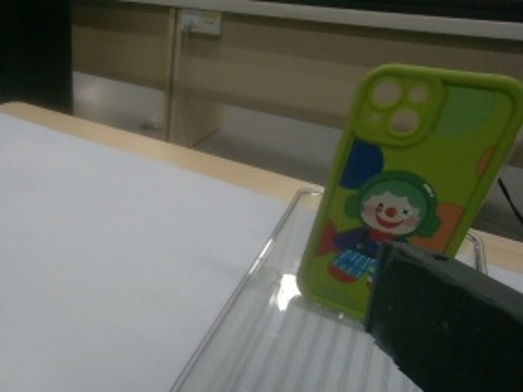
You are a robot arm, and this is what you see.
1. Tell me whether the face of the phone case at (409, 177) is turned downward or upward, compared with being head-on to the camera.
Downward.
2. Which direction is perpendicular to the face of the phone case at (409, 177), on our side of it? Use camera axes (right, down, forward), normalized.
(-0.24, 0.24, -0.94)
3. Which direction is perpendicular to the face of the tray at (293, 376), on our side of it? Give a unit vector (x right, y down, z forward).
(0.16, -0.87, -0.46)
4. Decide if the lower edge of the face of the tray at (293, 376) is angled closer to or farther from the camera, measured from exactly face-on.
Closer to the camera.
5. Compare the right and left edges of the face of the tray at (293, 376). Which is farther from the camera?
The right edge.
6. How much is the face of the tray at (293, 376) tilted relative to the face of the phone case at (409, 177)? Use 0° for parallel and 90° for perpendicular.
79°.
